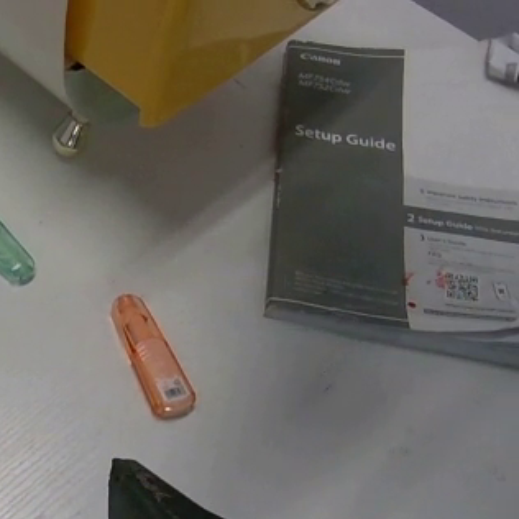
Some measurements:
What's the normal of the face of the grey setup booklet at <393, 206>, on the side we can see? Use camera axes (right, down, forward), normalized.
[0.29, -0.57, -0.77]
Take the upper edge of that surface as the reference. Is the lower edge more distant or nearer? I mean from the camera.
Nearer
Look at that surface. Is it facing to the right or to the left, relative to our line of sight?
Right
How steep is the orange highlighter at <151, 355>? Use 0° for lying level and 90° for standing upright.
3°
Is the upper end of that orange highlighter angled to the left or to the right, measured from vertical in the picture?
Left
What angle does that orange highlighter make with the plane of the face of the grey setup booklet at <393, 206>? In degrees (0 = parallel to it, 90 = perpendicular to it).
2°
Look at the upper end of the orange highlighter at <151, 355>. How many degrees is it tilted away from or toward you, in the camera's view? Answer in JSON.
{"direction": "away", "degrees": 23}
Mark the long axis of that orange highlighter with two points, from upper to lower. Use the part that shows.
<121, 295> and <181, 416>
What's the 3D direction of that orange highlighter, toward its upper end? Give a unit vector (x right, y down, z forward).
[-0.48, -0.77, 0.43]
